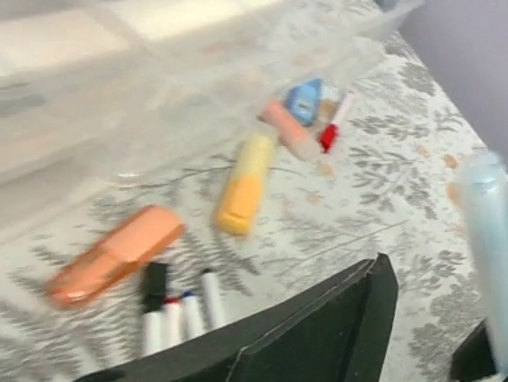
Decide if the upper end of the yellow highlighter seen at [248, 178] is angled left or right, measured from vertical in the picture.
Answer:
Right
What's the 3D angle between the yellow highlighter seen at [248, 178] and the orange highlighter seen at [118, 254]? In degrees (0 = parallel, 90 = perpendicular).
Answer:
23°
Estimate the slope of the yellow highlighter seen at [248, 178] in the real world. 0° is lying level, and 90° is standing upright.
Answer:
2°
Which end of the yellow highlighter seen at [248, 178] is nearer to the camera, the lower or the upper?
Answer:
Lower
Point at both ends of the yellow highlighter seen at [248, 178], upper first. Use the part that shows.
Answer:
[266, 125] and [230, 233]
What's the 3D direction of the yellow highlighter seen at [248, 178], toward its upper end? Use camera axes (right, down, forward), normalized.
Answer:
x=0.18, y=-0.65, z=0.74
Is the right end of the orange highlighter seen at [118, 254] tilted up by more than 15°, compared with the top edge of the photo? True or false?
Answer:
True
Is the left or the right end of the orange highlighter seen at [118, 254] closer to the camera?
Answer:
Left
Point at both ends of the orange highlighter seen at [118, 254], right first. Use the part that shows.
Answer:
[174, 213] and [54, 301]
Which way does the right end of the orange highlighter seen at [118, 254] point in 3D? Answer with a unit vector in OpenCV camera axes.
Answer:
x=0.54, y=-0.50, z=0.68
